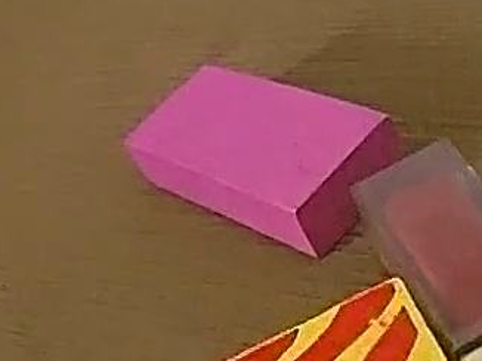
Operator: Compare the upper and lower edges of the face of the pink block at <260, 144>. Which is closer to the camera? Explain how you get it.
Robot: Normal (right, down, forward): x=-0.43, y=-0.66, z=-0.62
Result: lower
